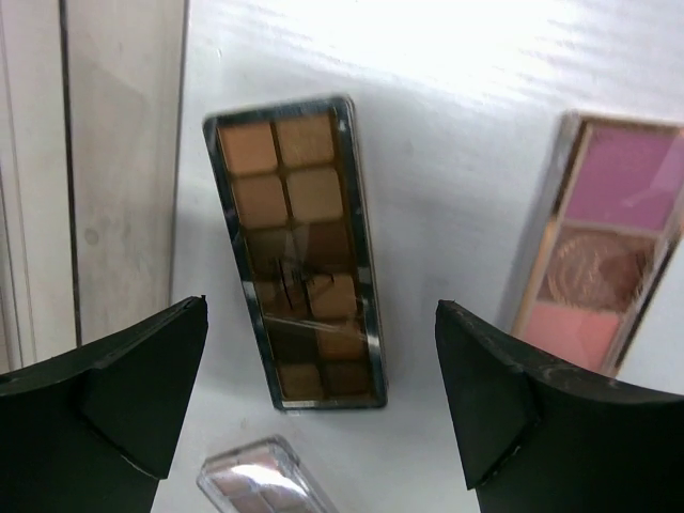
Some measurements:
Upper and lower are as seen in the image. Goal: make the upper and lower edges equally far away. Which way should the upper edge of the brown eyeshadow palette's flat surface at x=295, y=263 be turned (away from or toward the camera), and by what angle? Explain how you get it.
Normal (right, down, forward): [-0.11, 0.36, -0.93]
Result: Turn it 23 degrees away from the camera
